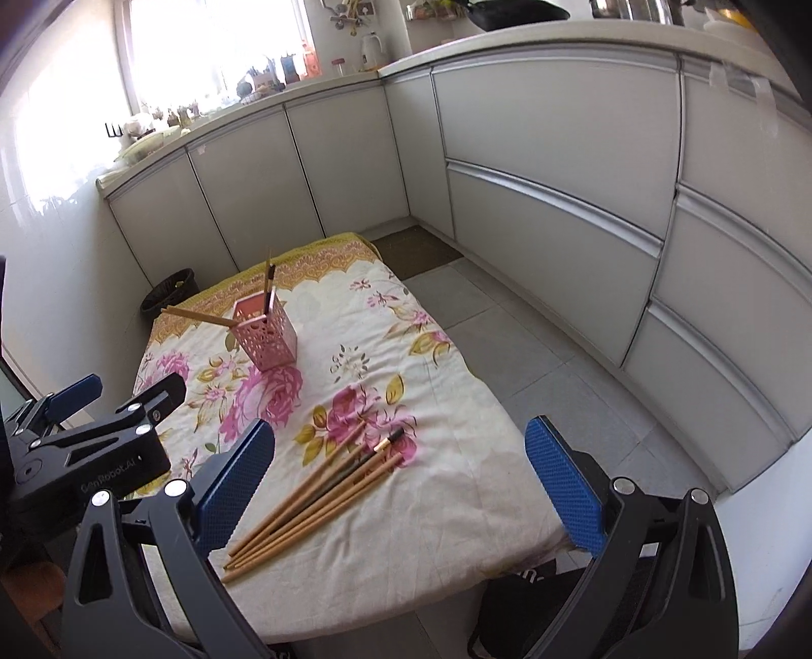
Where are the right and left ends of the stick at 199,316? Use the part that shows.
237,325 and 162,308
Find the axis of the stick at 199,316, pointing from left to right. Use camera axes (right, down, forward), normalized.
[0.40, 0.16, 0.90]
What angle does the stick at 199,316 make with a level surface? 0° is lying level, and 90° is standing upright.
52 degrees
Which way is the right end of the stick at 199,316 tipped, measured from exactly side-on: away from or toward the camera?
away from the camera
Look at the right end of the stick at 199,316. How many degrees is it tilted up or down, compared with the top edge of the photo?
13 degrees down
